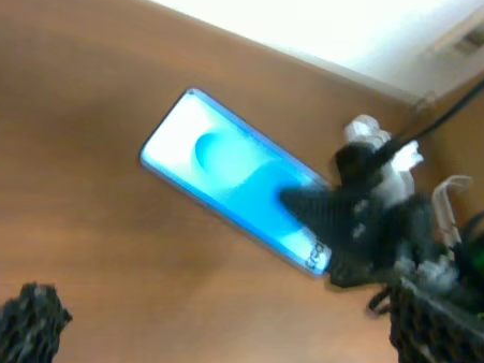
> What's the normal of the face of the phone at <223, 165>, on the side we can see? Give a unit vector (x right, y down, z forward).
[0.44, -0.35, -0.82]
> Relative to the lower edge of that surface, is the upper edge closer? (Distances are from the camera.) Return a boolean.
false
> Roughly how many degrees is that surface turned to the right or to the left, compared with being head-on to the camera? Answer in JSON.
{"direction": "right", "degrees": 26}
